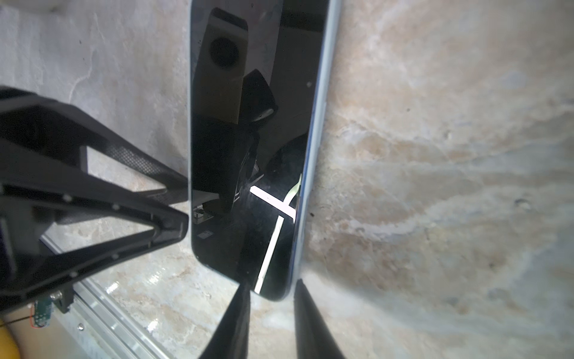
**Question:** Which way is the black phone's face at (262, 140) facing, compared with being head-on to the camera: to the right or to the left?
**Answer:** left

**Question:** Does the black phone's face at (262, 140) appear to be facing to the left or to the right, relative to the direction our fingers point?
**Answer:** left

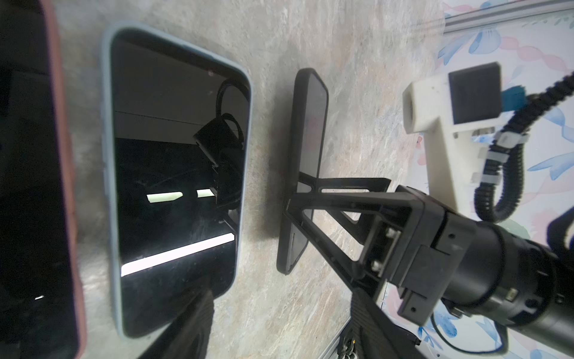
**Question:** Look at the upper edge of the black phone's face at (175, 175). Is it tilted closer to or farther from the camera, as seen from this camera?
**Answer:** closer

